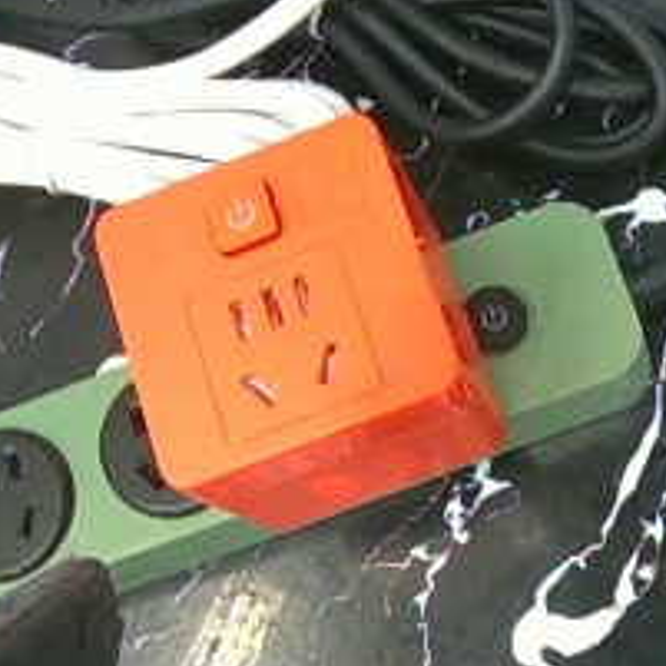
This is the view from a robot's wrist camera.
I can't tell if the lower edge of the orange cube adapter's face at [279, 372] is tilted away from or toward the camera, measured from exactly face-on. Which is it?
Toward the camera.
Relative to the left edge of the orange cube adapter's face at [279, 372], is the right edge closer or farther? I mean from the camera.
Closer.
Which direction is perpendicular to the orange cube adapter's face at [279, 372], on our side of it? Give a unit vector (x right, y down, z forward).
(-0.27, -0.27, -0.92)
